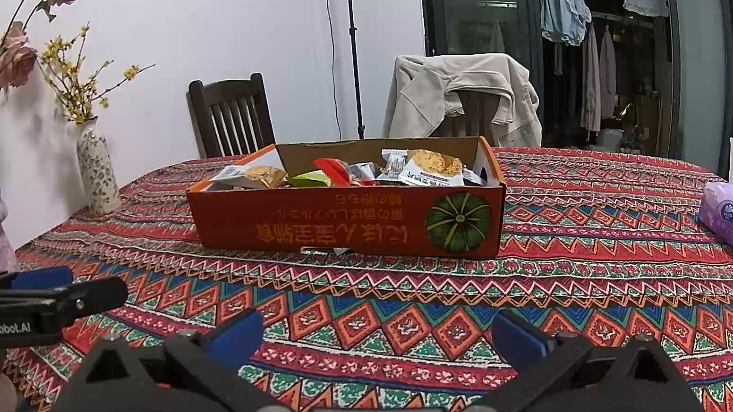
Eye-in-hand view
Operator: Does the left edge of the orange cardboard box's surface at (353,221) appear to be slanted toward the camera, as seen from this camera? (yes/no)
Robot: no
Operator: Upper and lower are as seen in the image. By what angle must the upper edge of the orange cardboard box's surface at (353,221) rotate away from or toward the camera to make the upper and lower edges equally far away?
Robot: turn it away from the camera by 28°
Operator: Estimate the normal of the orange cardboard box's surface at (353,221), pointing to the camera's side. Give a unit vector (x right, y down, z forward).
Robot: [-0.21, 0.42, -0.88]
